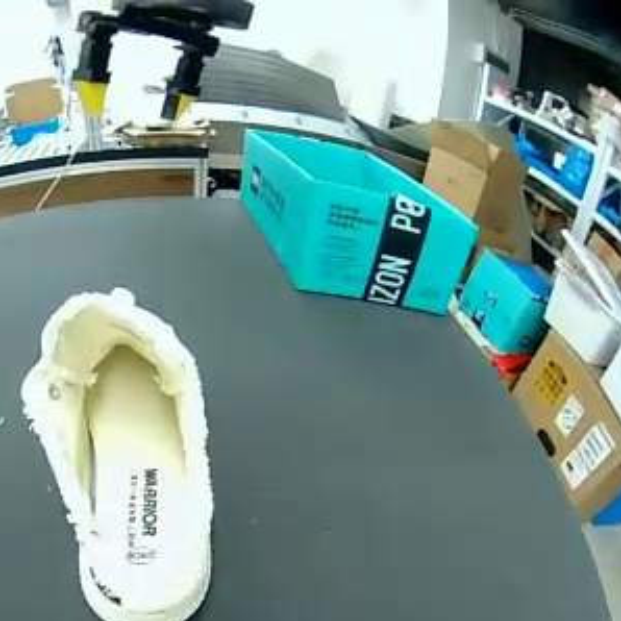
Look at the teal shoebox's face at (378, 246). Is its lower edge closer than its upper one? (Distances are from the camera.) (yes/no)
no
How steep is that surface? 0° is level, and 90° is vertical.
90 deg
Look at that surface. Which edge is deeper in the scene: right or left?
right
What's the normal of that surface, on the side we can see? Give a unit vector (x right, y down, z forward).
(0.26, 0.55, -0.80)
